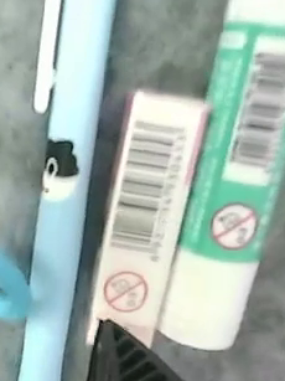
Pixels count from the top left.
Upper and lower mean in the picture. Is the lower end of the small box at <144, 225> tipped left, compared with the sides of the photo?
yes
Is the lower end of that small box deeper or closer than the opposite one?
deeper
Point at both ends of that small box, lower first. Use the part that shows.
<118, 350> and <171, 95>
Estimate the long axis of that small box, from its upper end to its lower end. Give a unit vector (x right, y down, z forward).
[-0.18, 0.96, 0.23]
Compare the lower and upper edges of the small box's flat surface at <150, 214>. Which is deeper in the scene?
lower
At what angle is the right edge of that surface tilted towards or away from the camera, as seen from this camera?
3 degrees away
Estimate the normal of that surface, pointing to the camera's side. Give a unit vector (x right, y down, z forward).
[0.04, 0.24, -0.97]
